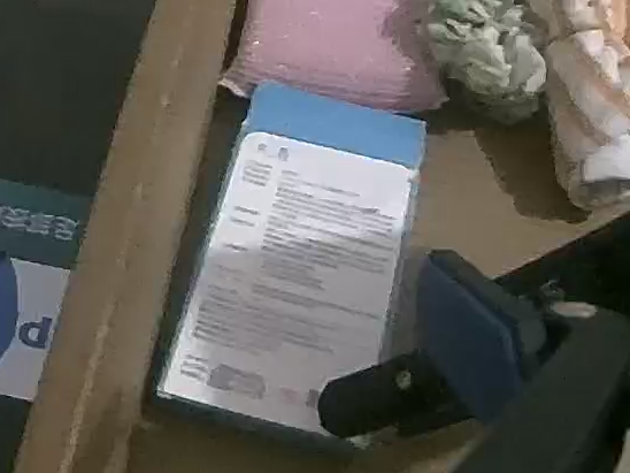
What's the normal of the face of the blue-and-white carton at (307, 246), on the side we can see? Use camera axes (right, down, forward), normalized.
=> [0.11, -0.42, -0.90]
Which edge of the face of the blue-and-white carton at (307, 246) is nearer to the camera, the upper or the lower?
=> Lower
